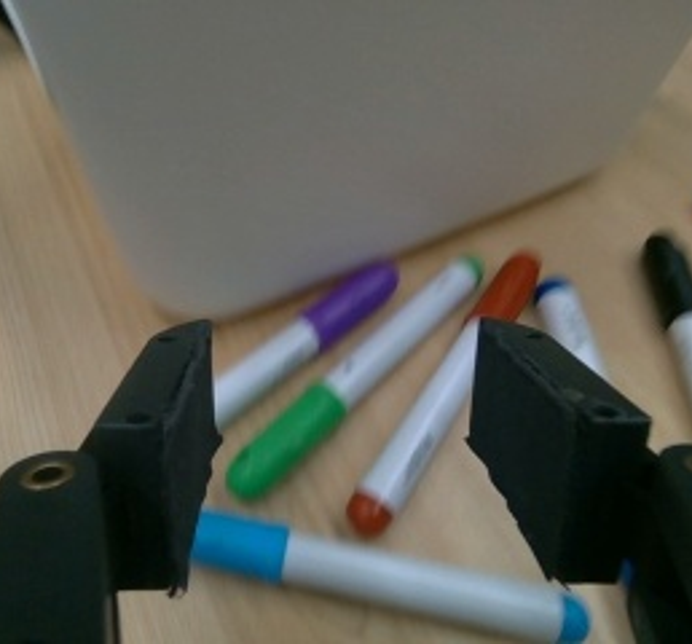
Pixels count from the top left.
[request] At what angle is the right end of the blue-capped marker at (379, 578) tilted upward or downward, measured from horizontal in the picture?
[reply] down by 12 deg
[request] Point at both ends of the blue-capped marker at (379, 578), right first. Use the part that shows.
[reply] (588, 622) and (195, 539)
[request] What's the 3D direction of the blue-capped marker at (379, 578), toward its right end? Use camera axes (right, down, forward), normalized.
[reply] [0.98, 0.19, 0.03]
